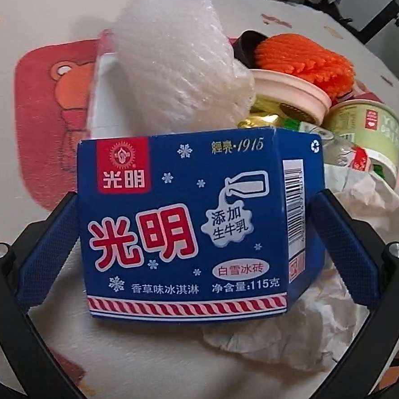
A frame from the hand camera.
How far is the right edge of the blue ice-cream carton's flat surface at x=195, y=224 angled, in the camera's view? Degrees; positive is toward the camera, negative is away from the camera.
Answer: 7
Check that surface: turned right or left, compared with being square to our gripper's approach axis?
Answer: left
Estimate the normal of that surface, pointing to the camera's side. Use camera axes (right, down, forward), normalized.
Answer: (-0.11, 0.06, -0.99)
